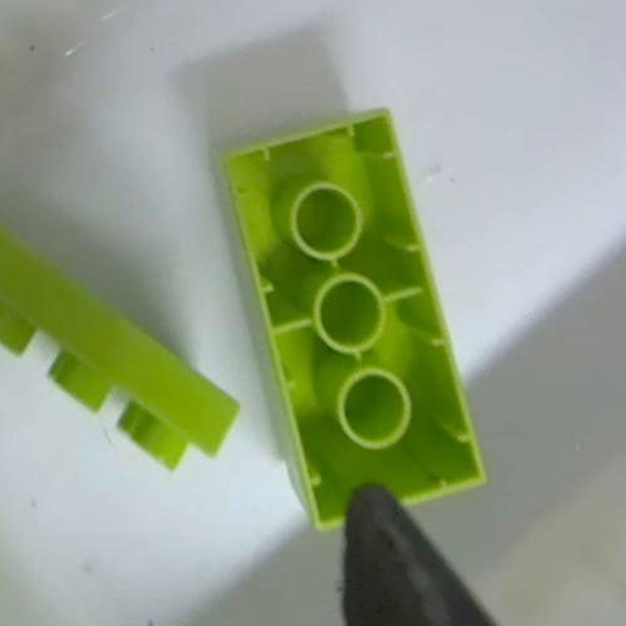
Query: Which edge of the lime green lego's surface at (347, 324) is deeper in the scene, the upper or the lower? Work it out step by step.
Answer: Normal (right, down, forward): x=0.18, y=0.18, z=-0.97
Result: The lower edge
